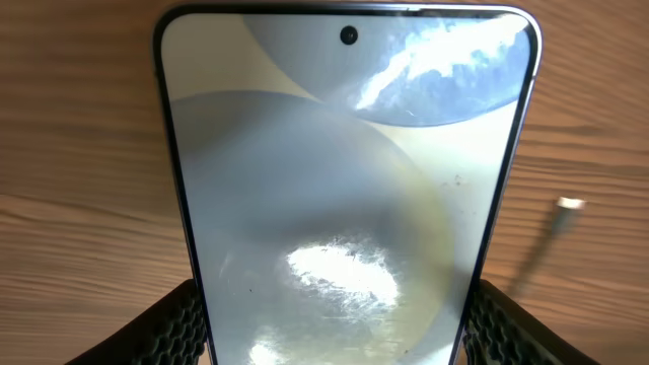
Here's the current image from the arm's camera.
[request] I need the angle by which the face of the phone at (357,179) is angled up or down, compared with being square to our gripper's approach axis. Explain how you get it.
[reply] Normal (right, down, forward): x=-0.01, y=0.40, z=-0.92
Fingers: x=0.01, y=-0.44, z=0.90
Result: 3° up.
